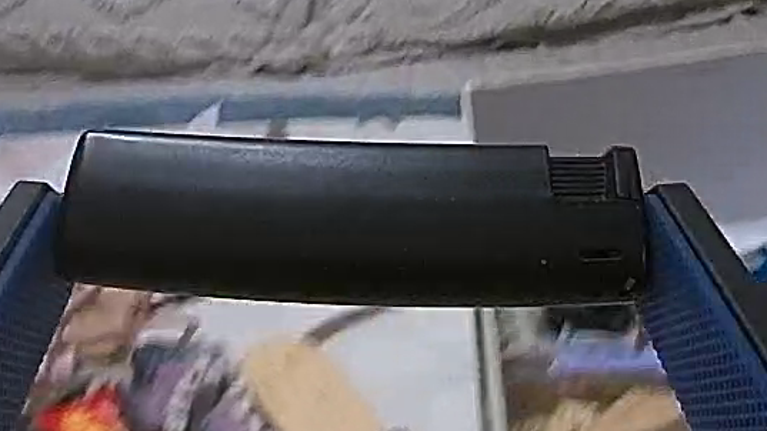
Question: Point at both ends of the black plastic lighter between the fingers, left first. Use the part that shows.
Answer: [56, 195] and [648, 236]

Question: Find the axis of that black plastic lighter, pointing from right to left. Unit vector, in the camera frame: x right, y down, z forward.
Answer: [-1.00, -0.06, 0.04]

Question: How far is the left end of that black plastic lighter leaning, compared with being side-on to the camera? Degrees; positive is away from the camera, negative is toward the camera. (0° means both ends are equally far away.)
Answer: 5

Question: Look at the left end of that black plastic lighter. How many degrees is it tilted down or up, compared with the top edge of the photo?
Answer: Up by 4 degrees

